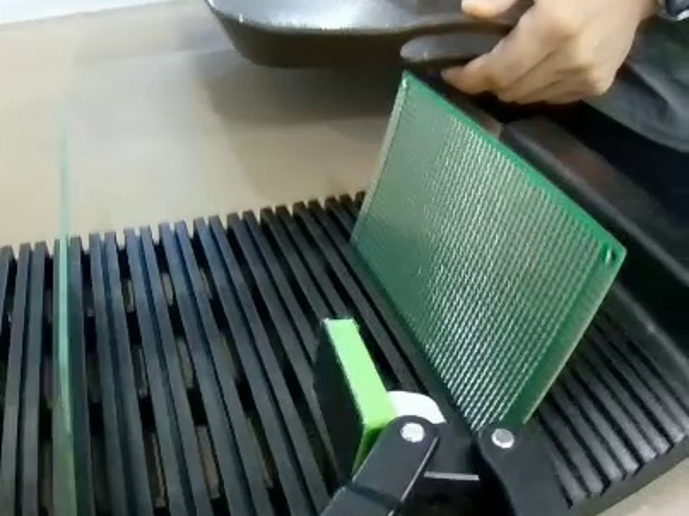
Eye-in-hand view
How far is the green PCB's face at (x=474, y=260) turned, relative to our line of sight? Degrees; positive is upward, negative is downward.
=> 0
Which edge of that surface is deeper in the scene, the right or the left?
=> left
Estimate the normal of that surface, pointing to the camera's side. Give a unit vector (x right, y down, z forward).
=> x=-0.88, y=-0.02, z=-0.48
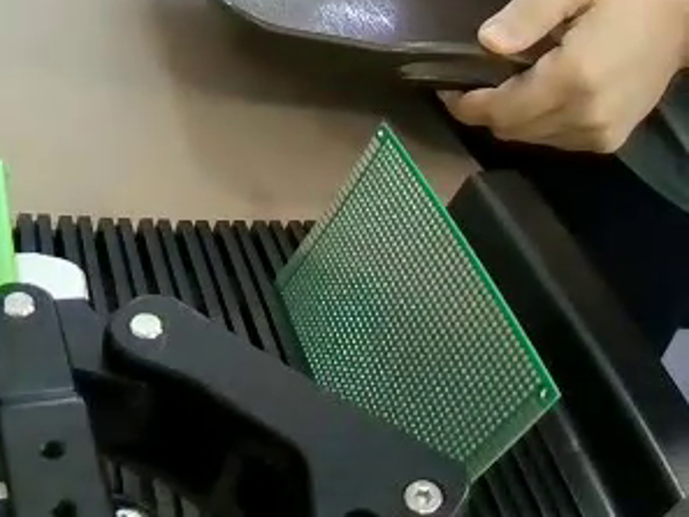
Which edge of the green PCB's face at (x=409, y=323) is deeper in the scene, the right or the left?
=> left
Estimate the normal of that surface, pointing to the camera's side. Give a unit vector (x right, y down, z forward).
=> x=-0.77, y=-0.16, z=-0.62
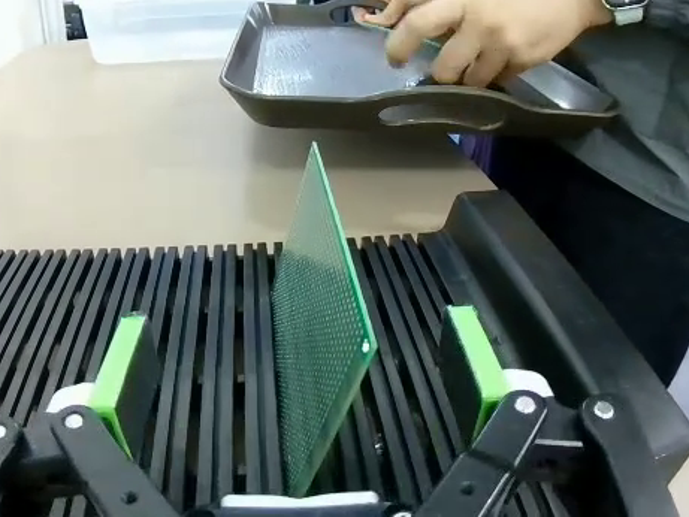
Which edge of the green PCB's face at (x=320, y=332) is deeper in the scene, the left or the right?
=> left
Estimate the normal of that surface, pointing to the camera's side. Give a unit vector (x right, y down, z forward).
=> x=-0.95, y=-0.14, z=-0.28
